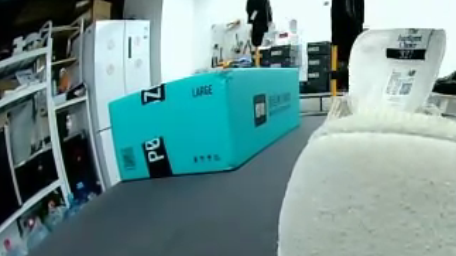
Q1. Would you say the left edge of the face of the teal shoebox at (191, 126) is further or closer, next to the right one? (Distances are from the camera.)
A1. further

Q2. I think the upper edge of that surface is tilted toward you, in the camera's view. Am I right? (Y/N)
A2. Y

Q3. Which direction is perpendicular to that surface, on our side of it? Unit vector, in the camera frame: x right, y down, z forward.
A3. [-0.45, 0.20, -0.87]

